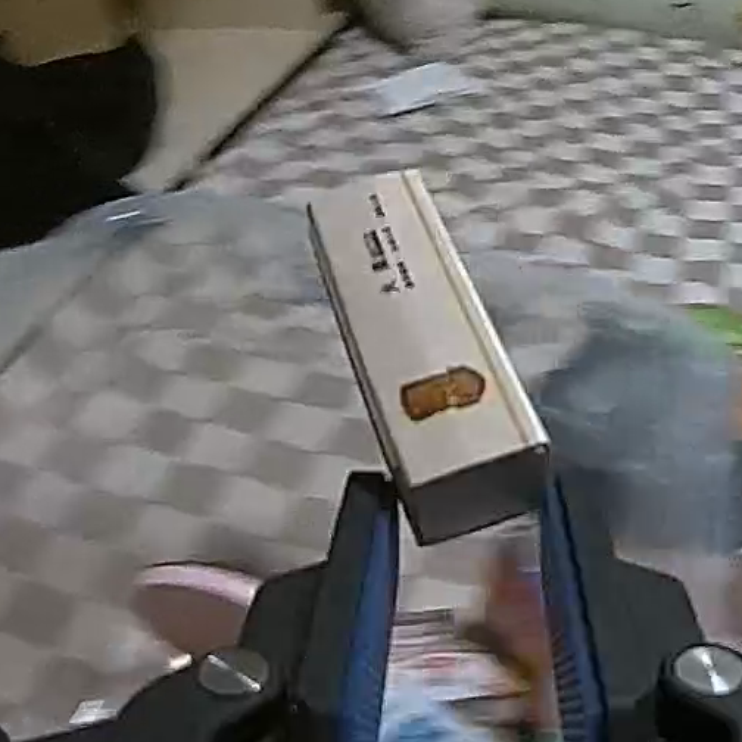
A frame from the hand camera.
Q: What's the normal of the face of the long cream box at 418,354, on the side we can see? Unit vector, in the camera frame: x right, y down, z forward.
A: (-0.14, -0.55, -0.82)
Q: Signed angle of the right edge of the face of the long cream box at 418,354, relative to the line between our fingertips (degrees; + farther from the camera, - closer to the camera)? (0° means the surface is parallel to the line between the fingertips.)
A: -4
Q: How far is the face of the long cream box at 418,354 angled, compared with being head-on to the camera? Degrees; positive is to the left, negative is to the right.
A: 7
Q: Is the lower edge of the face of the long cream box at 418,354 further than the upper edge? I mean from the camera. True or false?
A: False
